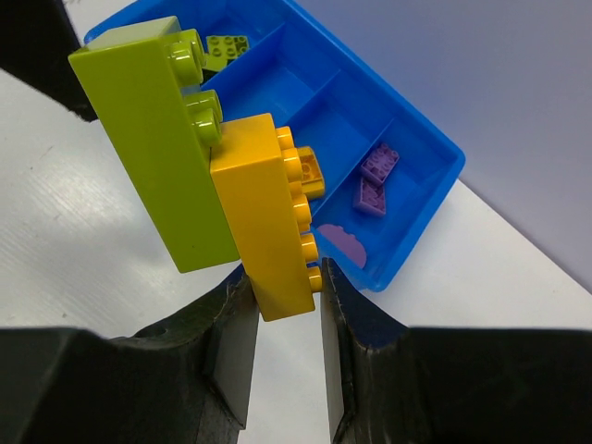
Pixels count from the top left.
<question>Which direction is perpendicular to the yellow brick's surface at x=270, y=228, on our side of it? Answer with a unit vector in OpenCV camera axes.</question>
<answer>(0.18, 0.60, -0.78)</answer>
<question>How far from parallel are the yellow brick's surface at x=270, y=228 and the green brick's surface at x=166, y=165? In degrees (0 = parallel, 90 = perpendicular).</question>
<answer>2 deg</answer>
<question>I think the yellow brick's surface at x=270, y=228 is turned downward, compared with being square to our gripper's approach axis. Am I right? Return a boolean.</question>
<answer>false</answer>
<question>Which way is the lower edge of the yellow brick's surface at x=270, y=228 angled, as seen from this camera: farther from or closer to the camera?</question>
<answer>farther</answer>
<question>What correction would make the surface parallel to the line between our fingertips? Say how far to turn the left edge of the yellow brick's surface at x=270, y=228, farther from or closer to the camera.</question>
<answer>turn it 12 deg farther from the camera</answer>
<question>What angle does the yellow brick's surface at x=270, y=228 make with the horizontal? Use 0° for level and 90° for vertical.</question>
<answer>52 deg</answer>
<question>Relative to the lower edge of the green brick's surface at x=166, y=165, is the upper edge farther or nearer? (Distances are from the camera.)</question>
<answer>nearer</answer>
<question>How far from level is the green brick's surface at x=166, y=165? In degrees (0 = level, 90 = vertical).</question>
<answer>51 deg</answer>
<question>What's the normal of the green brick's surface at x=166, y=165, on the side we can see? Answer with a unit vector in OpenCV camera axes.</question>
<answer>(0.15, 0.58, -0.80)</answer>
